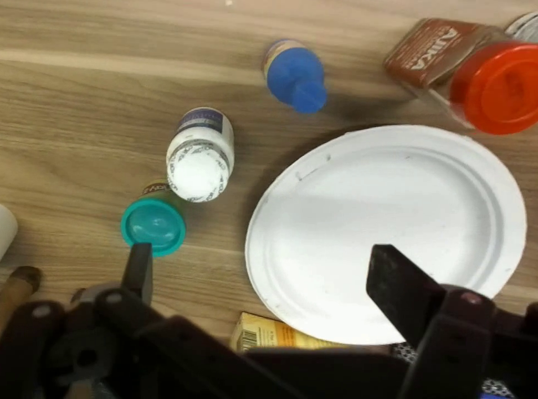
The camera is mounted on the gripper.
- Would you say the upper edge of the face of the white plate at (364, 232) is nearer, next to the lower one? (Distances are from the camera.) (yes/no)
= yes
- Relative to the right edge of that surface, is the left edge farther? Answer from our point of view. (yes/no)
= no
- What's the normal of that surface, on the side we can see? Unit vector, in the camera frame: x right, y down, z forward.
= [0.08, 0.45, -0.89]
